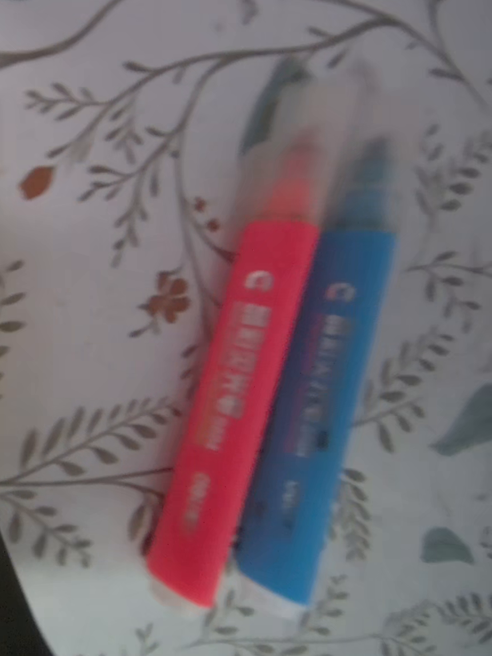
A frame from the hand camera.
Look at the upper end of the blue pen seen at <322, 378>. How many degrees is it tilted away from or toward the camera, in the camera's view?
Away by 5°
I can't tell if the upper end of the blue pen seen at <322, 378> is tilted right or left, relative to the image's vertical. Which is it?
Right
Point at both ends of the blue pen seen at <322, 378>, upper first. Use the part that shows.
<387, 136> and <262, 605>
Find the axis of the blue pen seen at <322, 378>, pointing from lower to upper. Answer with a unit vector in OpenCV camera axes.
x=0.22, y=-0.97, z=0.13
